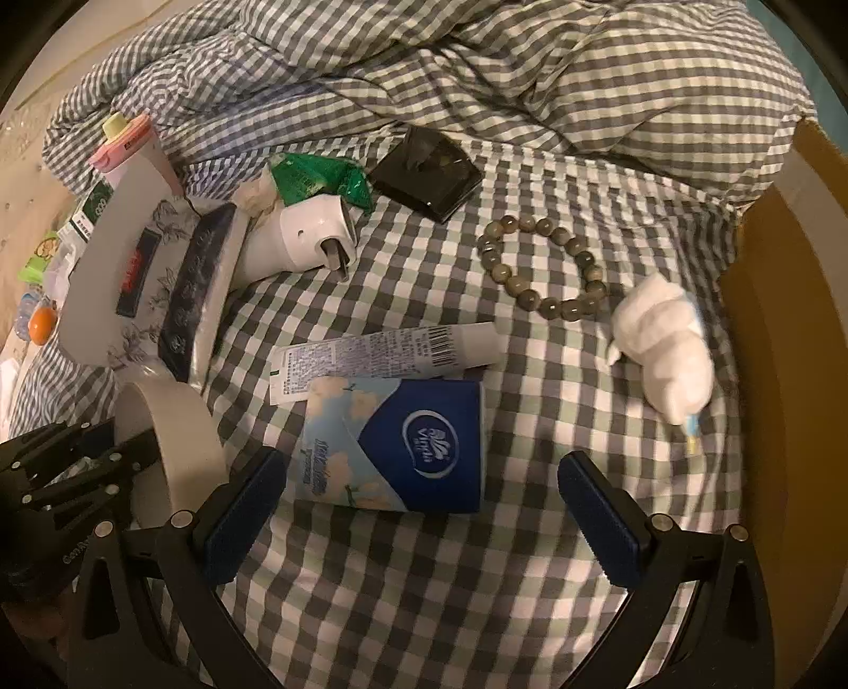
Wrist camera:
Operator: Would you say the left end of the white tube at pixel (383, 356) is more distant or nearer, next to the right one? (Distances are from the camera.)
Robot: More distant
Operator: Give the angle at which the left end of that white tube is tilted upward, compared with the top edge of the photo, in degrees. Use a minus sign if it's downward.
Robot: -6
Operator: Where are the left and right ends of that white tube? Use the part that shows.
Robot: (265, 370) and (502, 343)
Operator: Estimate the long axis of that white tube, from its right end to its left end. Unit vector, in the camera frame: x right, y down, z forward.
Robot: x=-0.98, y=0.11, z=0.17
